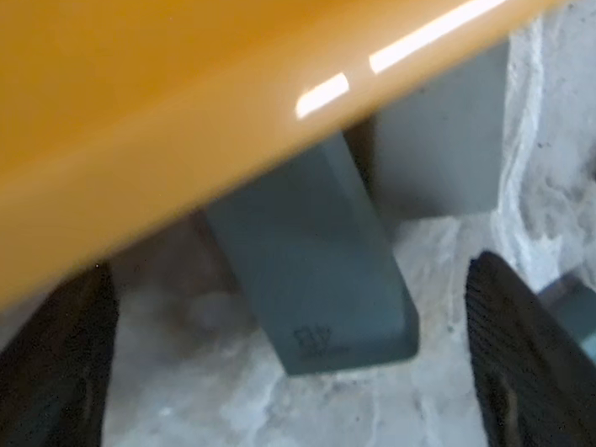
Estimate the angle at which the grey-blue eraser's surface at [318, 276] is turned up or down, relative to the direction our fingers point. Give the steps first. Normal (right, down, forward): x=-0.10, y=0.57, z=-0.81
Fingers: x=-0.01, y=-0.77, z=0.64
Result: 15° up
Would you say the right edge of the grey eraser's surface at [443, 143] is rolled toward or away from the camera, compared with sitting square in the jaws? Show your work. Normal (right, down, forward): x=0.21, y=0.49, z=-0.85
Line between the fingertips: x=1.00, y=-0.01, z=0.01
Result: Away
